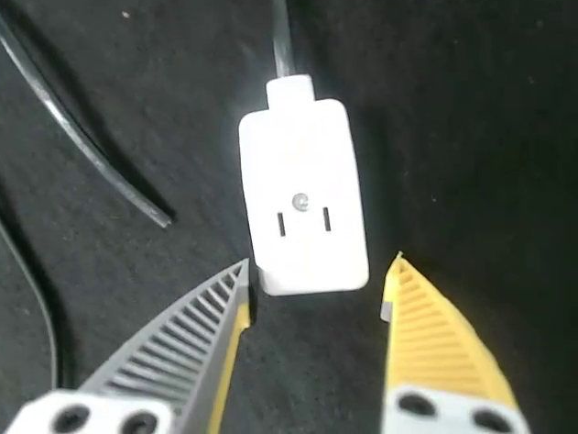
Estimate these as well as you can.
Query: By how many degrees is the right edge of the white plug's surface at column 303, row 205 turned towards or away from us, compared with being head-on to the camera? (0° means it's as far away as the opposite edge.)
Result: 7° towards
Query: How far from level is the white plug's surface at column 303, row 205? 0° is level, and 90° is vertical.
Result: 6°
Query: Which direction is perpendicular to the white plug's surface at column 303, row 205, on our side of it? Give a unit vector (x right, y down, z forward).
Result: [-0.16, 0.08, -0.98]
